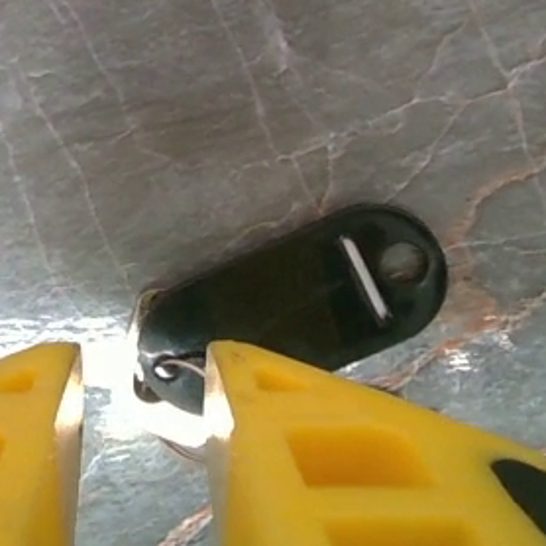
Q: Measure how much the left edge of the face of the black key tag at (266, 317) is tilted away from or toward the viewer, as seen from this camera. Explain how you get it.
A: Normal (right, down, forward): (0.02, 0.30, -0.96)
Result: toward the viewer by 1°
